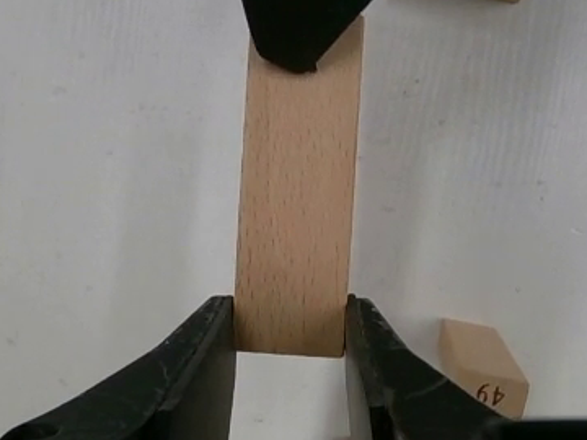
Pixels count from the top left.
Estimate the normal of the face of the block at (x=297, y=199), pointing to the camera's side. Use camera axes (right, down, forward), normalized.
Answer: x=-0.15, y=0.08, z=-0.98
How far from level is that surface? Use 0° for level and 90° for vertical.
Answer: 0°
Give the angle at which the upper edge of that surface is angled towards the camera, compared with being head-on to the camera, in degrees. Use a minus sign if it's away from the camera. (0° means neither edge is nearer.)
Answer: 3
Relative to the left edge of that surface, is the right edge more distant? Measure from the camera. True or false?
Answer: false
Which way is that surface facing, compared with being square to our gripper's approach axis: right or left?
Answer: left
